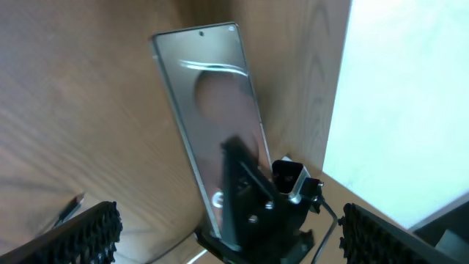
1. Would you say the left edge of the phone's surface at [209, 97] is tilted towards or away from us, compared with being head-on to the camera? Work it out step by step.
Normal (right, down, forward): [0.70, 0.08, -0.71]
Result: Towards.
